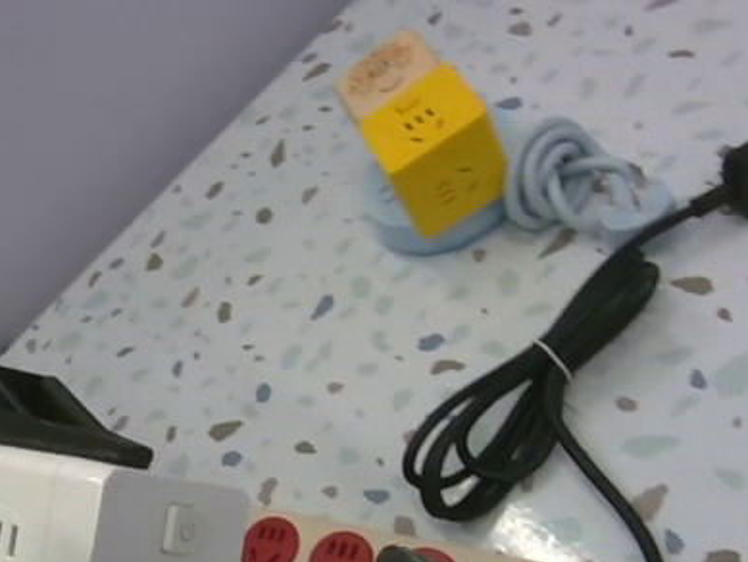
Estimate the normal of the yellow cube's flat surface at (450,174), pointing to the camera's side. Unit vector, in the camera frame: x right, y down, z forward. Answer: [0.31, 0.62, -0.72]
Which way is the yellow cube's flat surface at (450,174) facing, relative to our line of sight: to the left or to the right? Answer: To the right
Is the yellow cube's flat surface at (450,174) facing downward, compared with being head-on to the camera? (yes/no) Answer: Yes
